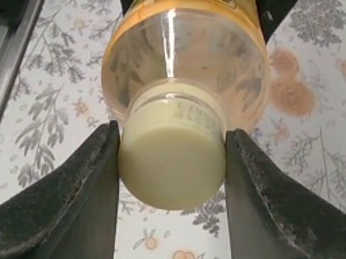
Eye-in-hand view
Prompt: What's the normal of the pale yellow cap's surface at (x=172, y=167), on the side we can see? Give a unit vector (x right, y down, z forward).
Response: [0.03, 0.51, -0.86]

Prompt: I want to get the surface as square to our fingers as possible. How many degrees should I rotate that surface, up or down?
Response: turn it 25° down

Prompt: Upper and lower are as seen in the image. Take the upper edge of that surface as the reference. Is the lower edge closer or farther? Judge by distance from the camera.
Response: farther

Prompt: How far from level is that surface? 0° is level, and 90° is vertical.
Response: 61°

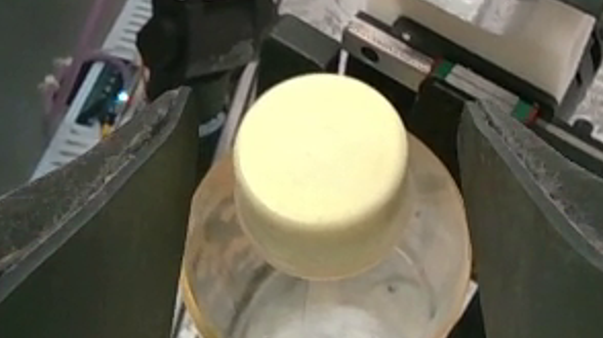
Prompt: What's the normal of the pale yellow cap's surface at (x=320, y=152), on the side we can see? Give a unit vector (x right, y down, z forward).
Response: [-0.03, -0.42, -0.91]

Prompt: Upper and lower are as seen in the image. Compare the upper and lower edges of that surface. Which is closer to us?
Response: lower

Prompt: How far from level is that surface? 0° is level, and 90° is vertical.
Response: 18°

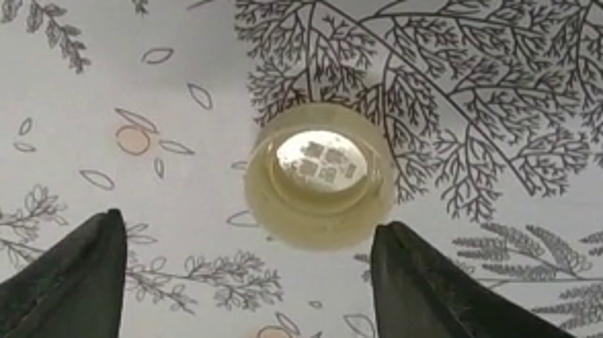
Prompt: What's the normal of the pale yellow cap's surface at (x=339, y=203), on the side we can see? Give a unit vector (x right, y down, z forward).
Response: [-0.07, 0.54, -0.84]

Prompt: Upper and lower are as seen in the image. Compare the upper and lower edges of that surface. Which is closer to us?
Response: upper

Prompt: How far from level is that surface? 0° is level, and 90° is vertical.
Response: 2°

